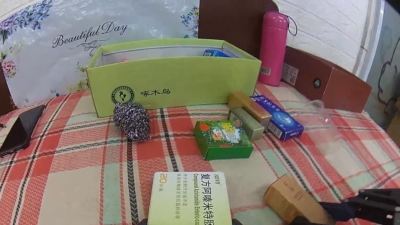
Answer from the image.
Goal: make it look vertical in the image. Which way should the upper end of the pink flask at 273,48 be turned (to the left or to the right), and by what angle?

turn it 7 deg to the left

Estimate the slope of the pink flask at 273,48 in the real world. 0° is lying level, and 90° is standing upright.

82 deg

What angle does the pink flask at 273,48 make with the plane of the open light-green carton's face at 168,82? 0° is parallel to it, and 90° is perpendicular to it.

9 deg

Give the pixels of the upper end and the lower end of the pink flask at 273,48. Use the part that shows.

277,11 and 268,85

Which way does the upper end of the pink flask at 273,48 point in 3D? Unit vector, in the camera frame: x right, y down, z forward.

(0.03, -0.91, -0.41)

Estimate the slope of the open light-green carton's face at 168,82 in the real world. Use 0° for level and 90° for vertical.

88 deg

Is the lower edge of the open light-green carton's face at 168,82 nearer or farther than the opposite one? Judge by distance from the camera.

farther

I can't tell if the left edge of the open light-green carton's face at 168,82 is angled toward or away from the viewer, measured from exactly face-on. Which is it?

toward the viewer

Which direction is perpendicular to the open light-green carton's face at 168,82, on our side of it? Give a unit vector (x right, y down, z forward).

(0.31, 0.54, -0.78)

